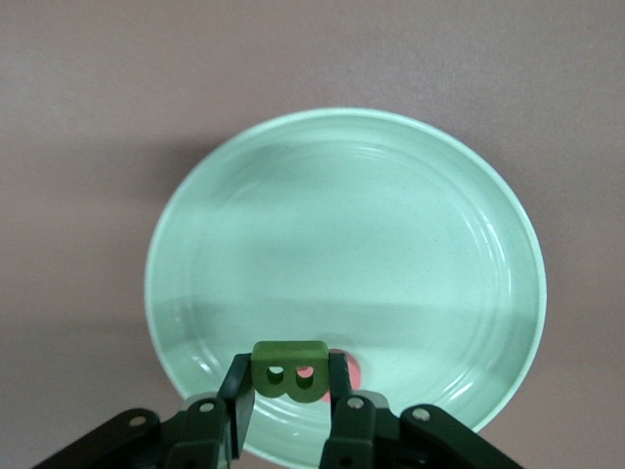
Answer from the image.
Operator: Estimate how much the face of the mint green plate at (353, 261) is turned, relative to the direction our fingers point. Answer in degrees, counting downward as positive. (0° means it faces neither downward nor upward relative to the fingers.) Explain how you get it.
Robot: Normal (right, down, forward): [-0.09, 0.25, -0.96]
Fingers: [0.00, -0.11, 0.99]
Result: 8
